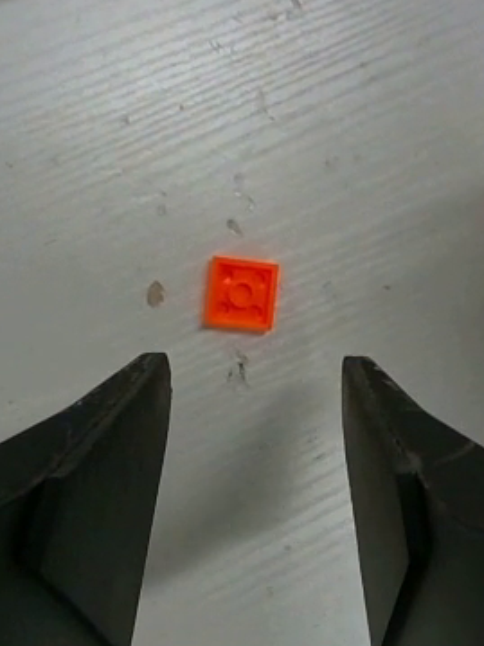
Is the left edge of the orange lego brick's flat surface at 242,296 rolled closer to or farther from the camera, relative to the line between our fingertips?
closer
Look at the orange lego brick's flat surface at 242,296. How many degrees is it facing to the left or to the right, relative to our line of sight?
8 degrees right
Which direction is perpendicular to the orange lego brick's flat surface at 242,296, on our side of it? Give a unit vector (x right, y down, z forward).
[0.13, 0.02, -0.99]
